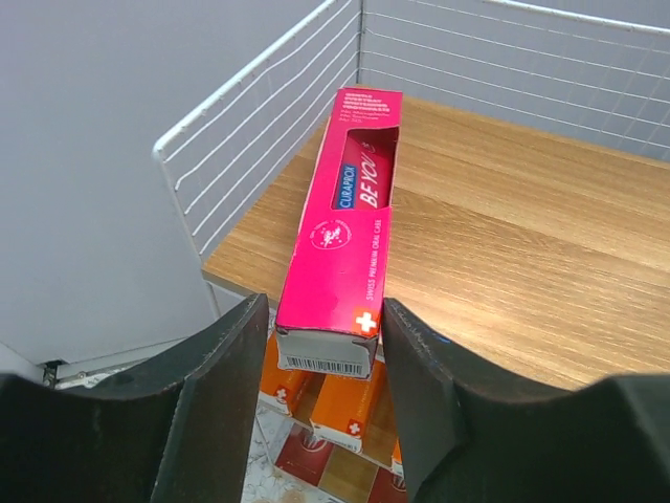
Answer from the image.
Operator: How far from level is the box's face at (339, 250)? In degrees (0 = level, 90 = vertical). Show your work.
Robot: Normal (right, down, forward): (-0.03, -0.66, -0.75)
Up: (0.03, -0.63, -0.77)
Result: 4 deg
